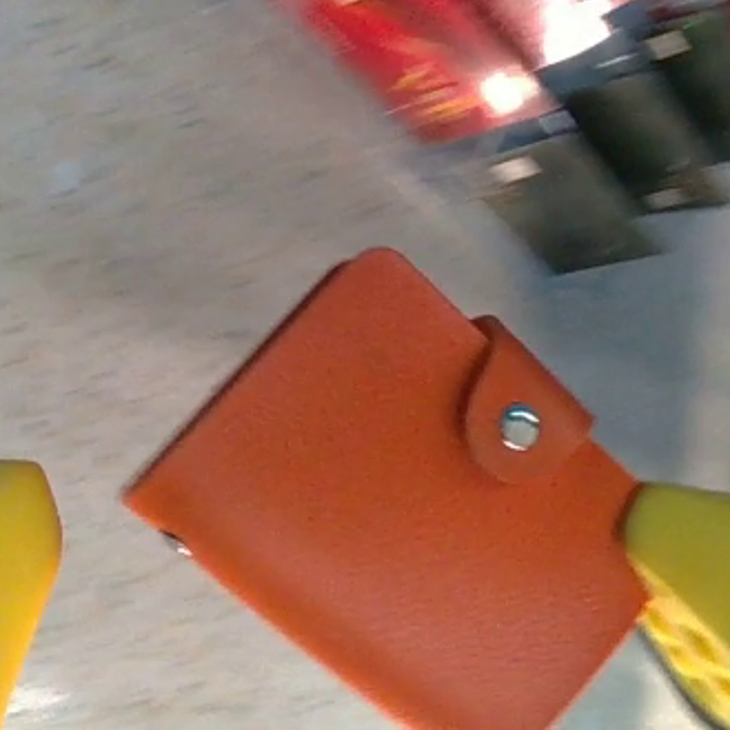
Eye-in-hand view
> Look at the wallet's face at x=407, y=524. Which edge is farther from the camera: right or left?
right
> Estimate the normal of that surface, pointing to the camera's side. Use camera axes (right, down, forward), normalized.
x=0.20, y=0.02, z=-0.98
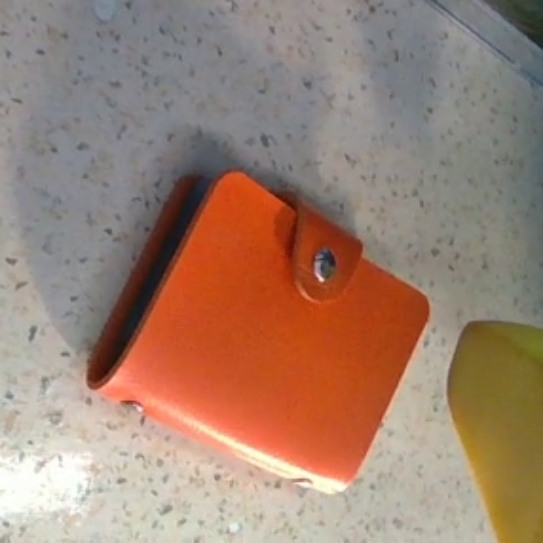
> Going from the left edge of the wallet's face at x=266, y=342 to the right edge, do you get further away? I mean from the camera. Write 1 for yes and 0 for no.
1
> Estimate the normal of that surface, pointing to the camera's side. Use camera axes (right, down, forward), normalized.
x=0.63, y=0.20, z=-0.75
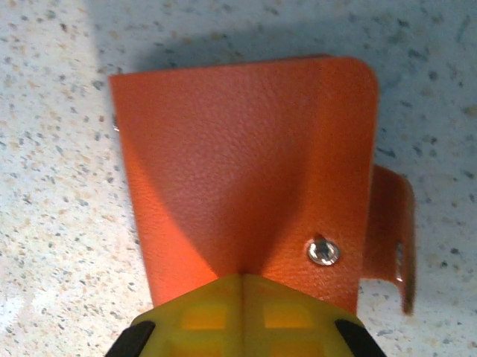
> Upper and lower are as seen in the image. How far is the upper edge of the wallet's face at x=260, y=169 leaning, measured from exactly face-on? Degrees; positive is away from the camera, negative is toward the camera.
-20
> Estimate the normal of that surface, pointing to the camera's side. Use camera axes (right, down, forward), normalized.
x=-0.27, y=0.35, z=-0.89
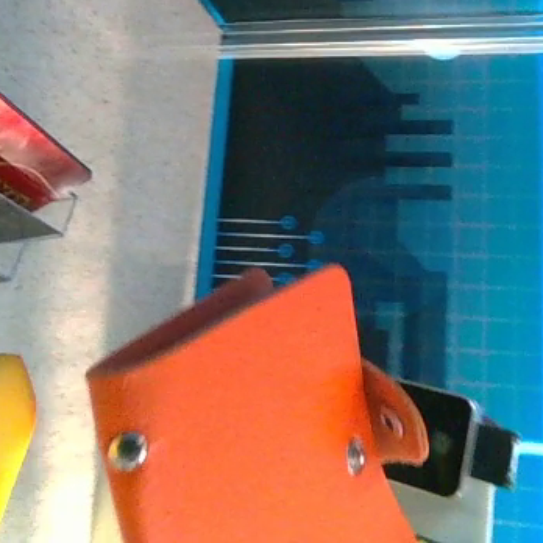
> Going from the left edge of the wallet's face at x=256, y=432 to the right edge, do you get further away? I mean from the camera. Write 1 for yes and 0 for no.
1
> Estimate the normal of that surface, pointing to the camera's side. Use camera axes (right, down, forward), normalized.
x=0.74, y=0.05, z=-0.67
